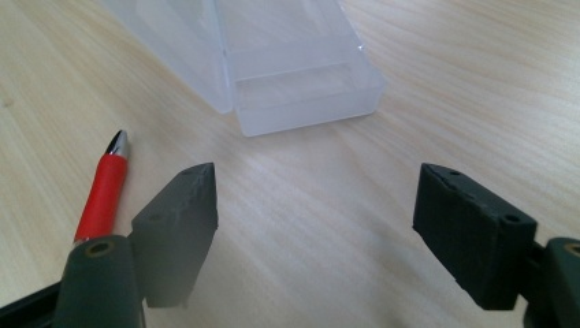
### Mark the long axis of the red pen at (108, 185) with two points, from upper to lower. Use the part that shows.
(124, 131) and (91, 243)

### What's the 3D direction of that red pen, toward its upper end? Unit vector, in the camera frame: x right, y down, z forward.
[-0.06, -0.85, 0.52]

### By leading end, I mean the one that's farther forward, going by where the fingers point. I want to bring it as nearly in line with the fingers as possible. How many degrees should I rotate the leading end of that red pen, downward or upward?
Turn it downward by 42 deg

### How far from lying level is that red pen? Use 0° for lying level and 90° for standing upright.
0 deg

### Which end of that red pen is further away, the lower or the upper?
The upper end

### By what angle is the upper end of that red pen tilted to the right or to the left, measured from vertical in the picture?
To the right by 16 deg

